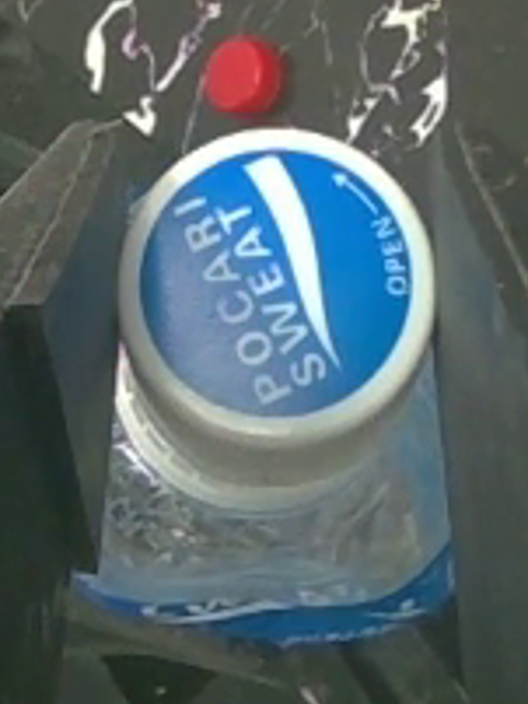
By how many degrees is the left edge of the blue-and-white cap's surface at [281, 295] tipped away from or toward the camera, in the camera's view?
2 degrees away from the camera.
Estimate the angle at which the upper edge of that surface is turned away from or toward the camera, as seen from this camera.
4 degrees away from the camera.
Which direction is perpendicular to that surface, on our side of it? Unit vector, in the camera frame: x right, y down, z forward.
(-0.05, -0.03, -1.00)
